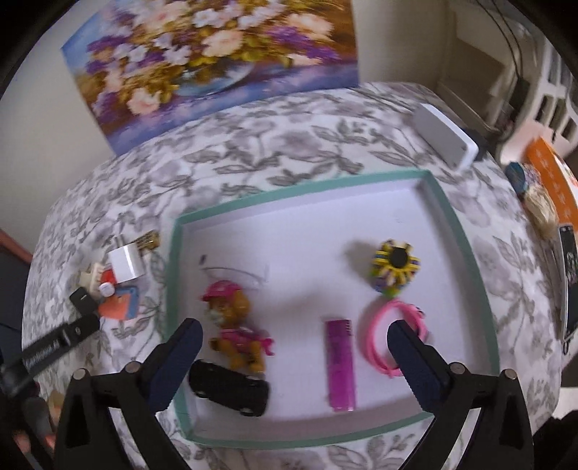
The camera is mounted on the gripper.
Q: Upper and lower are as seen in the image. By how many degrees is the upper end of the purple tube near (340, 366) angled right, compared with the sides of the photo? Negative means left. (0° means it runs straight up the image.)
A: -5
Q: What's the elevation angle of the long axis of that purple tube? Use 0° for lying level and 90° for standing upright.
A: 1°.
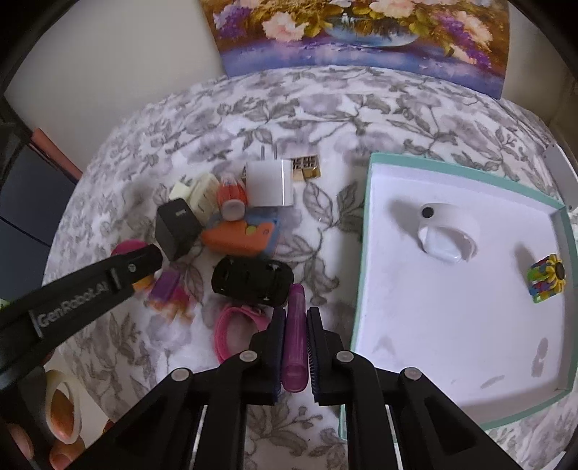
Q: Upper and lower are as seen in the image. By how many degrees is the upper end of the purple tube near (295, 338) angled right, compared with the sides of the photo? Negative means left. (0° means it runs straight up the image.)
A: 2
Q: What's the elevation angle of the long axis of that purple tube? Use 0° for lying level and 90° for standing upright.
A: 49°.
